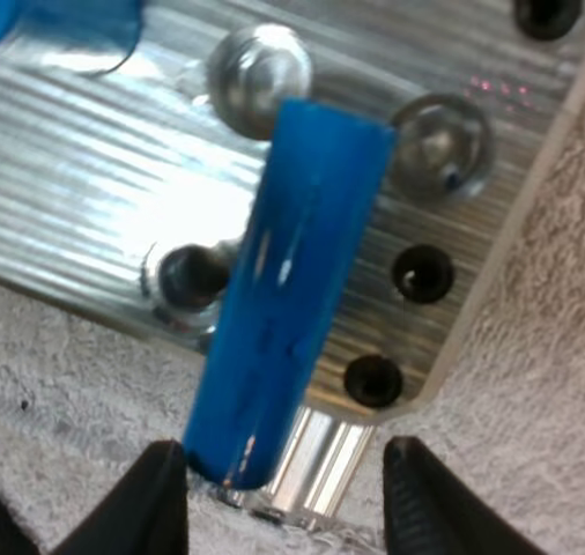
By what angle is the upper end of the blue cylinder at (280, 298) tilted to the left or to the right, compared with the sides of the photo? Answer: To the right by 19 degrees.
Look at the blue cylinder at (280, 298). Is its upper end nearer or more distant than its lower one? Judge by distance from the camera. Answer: Nearer.
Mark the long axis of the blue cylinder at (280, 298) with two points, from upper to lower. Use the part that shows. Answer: (344, 112) and (217, 483)
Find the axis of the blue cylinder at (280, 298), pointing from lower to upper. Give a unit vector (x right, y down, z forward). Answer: [0.31, -0.91, -0.27]
